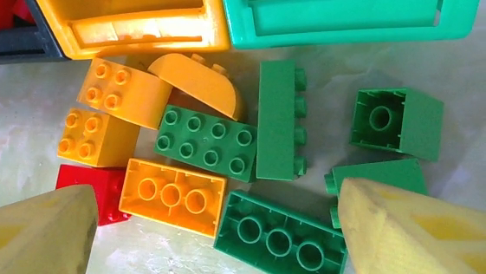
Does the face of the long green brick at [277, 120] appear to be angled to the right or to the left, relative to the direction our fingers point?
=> left
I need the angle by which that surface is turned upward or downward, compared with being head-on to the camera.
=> up by 8 degrees
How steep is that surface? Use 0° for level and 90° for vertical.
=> 2 degrees
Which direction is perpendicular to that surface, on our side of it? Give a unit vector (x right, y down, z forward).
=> x=-0.23, y=-0.09, z=-0.97
